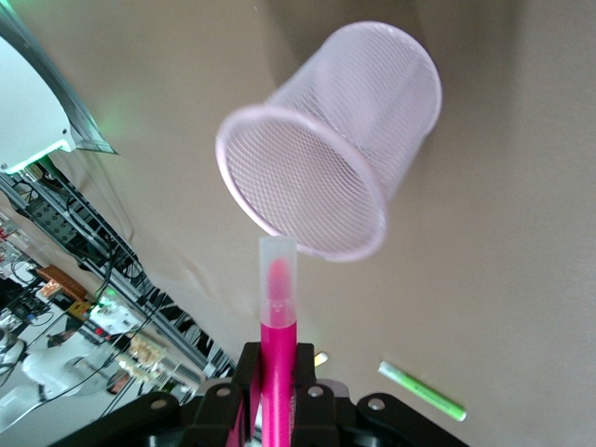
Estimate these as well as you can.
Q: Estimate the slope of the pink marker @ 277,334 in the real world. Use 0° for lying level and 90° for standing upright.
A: 43°.
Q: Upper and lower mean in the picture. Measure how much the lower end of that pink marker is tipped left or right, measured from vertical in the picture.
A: Left by 1°.
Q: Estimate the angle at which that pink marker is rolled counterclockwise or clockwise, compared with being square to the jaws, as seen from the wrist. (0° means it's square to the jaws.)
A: Clockwise by 2°.
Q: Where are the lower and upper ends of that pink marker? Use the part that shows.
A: 275,446 and 279,236
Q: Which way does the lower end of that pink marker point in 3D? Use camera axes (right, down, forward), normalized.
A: x=-0.02, y=1.00, z=0.03
